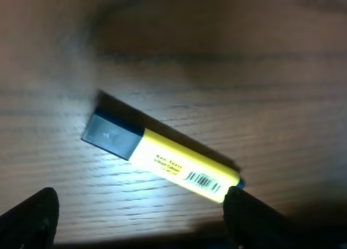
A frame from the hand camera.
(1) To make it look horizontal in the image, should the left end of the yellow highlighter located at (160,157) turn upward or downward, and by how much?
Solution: turn it 24 deg downward
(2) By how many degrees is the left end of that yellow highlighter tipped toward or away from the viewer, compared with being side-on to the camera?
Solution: 23 deg toward the viewer
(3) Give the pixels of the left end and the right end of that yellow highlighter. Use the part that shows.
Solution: (88,124) and (240,193)
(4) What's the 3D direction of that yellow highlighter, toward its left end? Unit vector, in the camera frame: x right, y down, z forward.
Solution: (-0.84, -0.42, -0.33)
